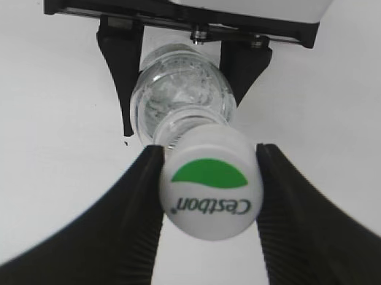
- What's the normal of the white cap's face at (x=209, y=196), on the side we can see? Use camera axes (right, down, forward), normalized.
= (-0.12, 0.38, -0.92)
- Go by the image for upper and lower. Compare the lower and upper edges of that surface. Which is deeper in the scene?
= the lower edge
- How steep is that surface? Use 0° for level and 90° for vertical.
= 15°
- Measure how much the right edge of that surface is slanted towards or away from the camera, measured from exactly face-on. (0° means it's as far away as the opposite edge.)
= towards the camera by 5°
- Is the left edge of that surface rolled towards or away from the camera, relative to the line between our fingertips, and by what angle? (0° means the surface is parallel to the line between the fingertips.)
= away from the camera by 5°
